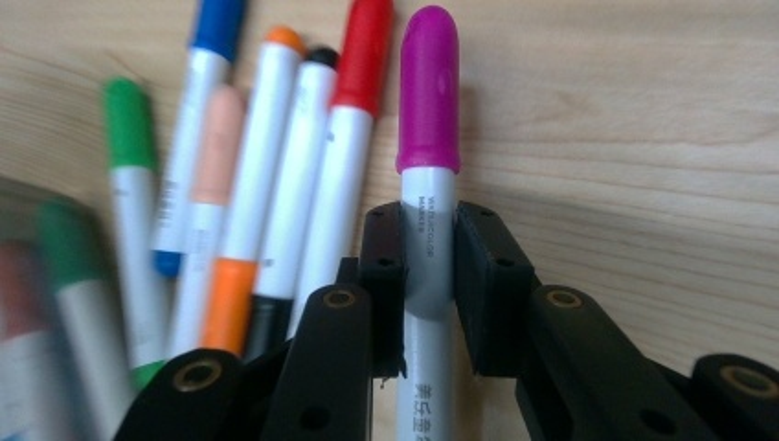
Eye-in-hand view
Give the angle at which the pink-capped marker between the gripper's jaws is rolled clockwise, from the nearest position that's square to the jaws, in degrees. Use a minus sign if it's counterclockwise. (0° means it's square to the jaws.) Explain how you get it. Ends: upper (429, 6); lower (428, 440)
Axis, lower to upper (right, down, forward): x=0.02, y=-0.99, z=0.13
Fingers: x=-0.01, y=-0.31, z=0.95
Result: 1
